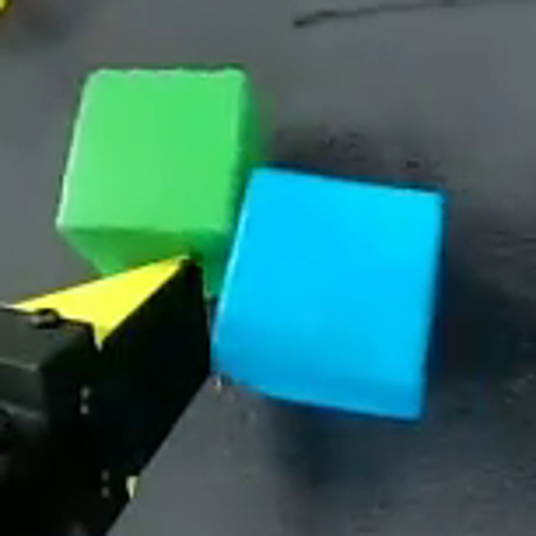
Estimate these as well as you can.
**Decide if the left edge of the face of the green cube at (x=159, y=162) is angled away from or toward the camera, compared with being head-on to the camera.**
away

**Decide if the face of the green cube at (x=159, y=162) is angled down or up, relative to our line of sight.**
up

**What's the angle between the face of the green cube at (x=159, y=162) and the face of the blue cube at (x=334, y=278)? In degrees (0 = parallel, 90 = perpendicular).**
2 deg

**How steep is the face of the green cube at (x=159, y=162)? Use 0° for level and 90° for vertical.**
2 deg

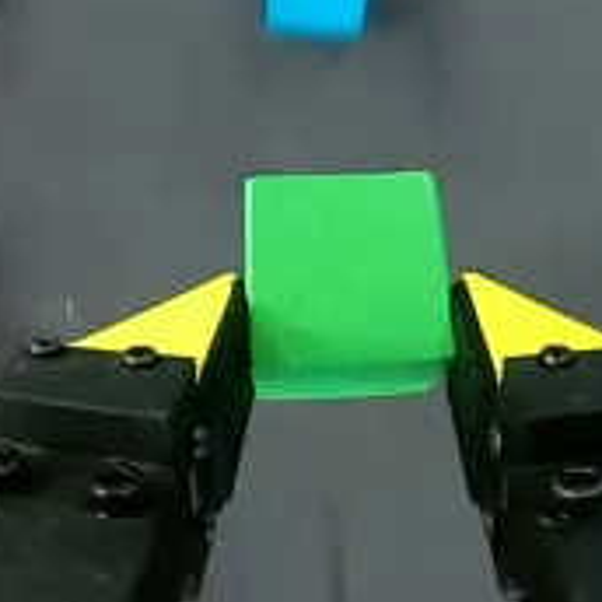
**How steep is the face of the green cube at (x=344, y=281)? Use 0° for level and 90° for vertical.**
6 deg

